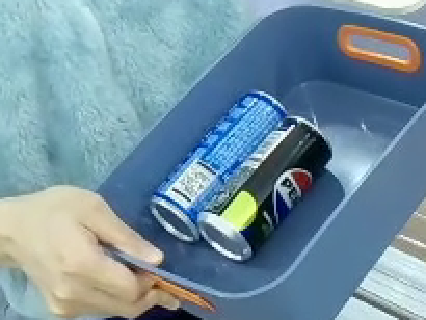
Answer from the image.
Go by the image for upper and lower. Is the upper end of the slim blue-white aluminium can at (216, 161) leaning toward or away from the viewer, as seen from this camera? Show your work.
Ends: upper (271, 96); lower (163, 227)
Axis, lower to upper (right, down, forward): x=0.58, y=-0.71, z=0.41
Result: away from the viewer
